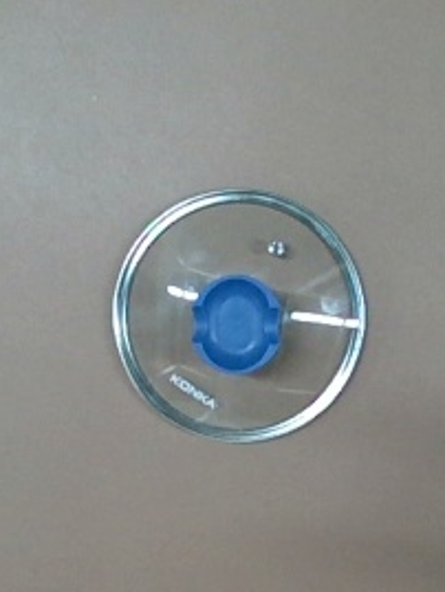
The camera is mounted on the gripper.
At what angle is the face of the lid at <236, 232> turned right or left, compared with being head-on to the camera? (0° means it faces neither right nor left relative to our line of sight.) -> left by 2 degrees
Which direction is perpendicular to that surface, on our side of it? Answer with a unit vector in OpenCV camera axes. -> x=-0.06, y=0.03, z=-1.00
